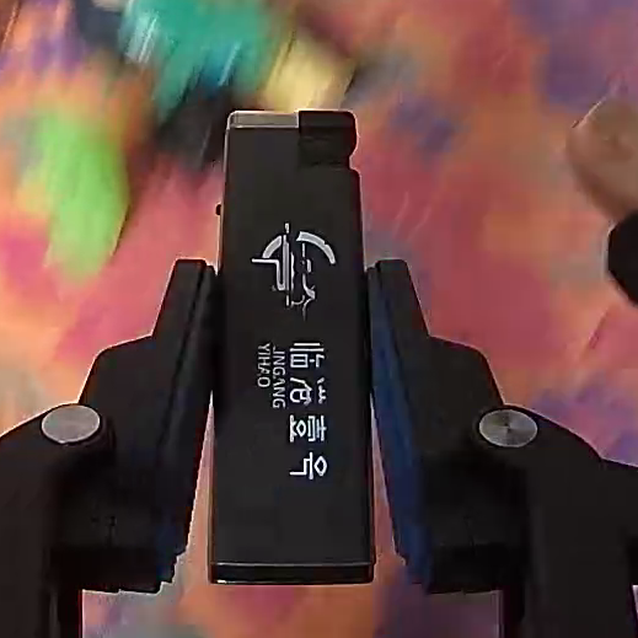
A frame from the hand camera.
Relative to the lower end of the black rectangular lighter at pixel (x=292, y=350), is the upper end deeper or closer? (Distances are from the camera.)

deeper

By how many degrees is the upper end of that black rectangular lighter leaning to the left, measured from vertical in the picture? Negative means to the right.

-1

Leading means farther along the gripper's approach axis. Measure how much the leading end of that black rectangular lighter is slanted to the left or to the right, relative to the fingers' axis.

to the right by 2°

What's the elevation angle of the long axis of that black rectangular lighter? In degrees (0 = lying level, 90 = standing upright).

5°

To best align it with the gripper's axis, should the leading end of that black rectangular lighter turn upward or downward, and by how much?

turn it downward by 34°

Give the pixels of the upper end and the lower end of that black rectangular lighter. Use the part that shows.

(x=296, y=111) and (x=287, y=586)

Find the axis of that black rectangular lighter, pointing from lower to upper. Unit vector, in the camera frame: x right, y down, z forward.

[0.00, -0.92, 0.39]

